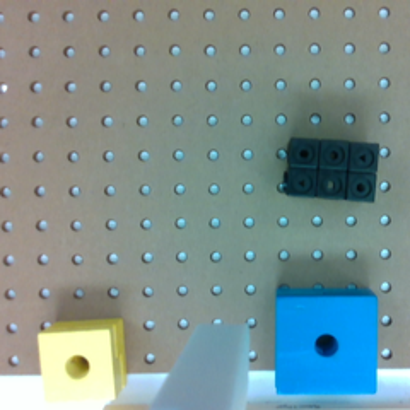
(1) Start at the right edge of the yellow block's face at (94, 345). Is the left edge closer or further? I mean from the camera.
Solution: further
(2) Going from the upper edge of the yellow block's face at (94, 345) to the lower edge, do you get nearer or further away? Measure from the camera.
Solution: further away
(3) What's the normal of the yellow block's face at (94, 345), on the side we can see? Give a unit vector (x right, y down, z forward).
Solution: x=-0.11, y=0.08, z=-0.99
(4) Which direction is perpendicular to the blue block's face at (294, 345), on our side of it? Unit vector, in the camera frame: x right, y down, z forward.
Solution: x=-0.12, y=0.06, z=-0.99
